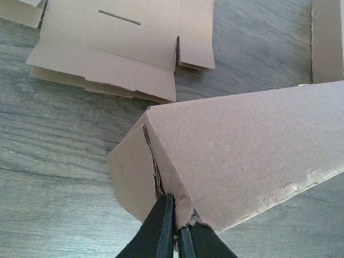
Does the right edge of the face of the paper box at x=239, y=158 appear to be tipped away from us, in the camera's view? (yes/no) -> Yes.
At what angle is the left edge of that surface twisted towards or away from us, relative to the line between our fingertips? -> Towards us by 12°.
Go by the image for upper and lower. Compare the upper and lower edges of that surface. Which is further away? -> The upper edge.
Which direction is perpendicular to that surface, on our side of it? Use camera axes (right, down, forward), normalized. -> (0.19, -0.66, -0.73)
